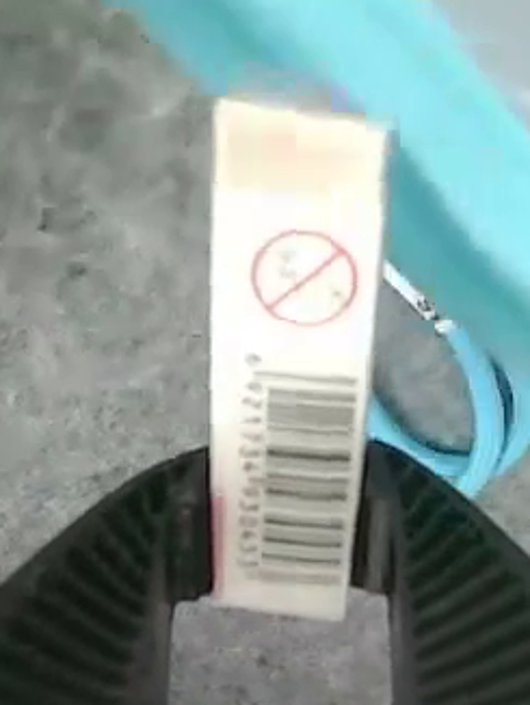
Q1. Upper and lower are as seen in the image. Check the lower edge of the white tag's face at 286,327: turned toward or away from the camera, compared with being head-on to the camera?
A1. Away from the camera.

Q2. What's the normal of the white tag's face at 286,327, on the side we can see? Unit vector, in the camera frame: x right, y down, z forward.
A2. (-0.03, 0.53, -0.85)

